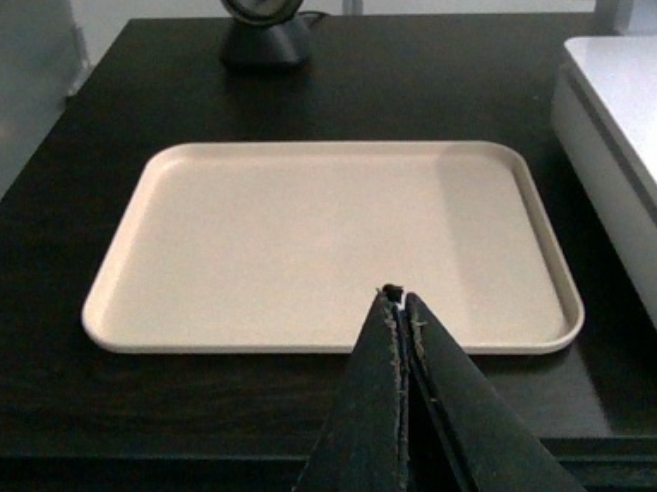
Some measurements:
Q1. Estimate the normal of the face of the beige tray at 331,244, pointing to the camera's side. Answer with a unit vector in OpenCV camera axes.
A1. x=-0.04, y=-0.77, z=-0.64

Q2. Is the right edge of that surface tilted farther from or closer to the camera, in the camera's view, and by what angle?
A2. 4 degrees closer

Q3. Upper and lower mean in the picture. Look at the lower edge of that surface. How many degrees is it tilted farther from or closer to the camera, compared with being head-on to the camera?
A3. 50 degrees closer

